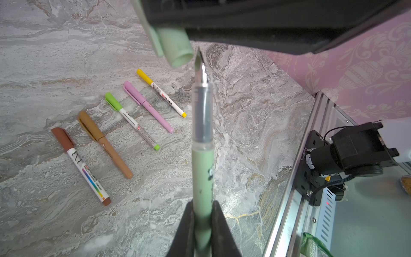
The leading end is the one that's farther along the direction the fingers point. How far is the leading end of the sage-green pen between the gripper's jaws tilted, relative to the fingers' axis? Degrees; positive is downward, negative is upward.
-74

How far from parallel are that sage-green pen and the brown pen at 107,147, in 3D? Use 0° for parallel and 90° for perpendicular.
46 degrees

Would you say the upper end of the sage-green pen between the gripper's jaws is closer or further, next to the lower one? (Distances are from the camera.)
Closer

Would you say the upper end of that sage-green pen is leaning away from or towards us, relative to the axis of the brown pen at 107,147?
Towards us

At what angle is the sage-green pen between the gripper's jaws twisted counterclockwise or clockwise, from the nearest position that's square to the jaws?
0 degrees

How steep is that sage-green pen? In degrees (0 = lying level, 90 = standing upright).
35 degrees

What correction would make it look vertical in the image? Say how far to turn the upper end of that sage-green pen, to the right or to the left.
Turn it 1 degree to the right

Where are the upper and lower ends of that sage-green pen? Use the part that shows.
201,48 and 203,256

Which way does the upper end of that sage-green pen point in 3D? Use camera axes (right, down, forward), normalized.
x=-0.01, y=-0.98, z=-0.20

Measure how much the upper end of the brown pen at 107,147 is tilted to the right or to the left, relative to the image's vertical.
39 degrees to the left

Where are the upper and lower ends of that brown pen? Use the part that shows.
78,112 and 132,177

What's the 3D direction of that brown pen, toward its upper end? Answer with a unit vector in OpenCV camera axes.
x=-0.69, y=-0.72, z=0.06

